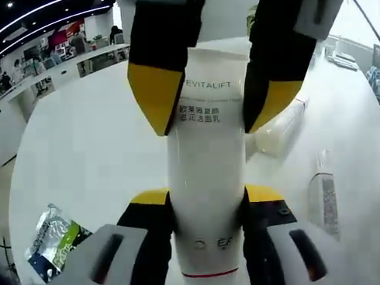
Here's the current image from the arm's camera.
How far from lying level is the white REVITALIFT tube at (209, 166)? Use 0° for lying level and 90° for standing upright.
43°

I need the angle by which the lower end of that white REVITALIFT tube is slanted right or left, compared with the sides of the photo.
Left by 2°

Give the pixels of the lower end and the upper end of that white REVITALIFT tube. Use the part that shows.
(204, 280) and (211, 50)

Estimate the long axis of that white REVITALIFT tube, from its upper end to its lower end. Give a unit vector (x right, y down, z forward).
[-0.04, 1.00, -0.07]

